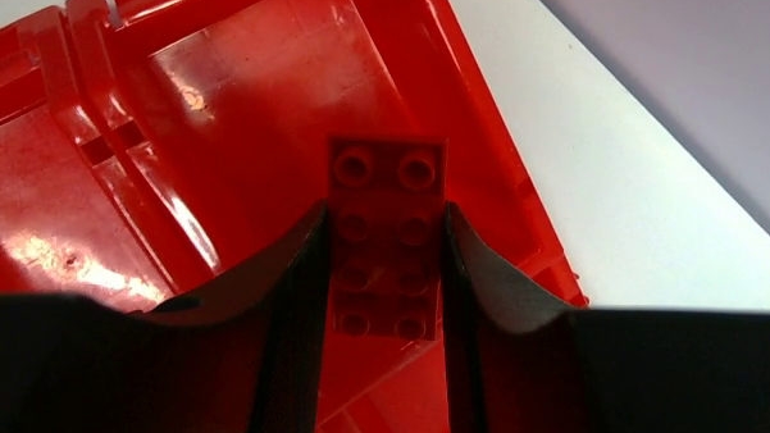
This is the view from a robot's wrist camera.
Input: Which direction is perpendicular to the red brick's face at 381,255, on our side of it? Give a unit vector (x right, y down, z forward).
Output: (-0.06, 0.41, -0.91)
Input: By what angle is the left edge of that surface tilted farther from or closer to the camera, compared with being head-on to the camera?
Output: farther from the camera by 4 degrees
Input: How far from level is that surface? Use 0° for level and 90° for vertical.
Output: 22 degrees
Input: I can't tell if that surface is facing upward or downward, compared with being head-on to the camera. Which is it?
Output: downward
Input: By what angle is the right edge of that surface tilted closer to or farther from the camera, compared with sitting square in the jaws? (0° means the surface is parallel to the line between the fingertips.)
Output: 0 degrees
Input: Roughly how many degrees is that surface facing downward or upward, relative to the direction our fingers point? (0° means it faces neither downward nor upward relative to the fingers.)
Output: upward by 34 degrees
